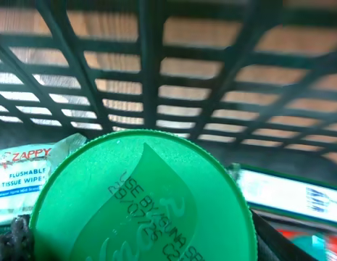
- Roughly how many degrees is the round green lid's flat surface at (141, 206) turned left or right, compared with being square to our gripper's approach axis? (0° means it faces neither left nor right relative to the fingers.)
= 8° left
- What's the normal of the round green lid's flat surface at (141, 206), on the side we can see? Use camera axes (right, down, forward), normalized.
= (0.00, -0.26, -0.97)
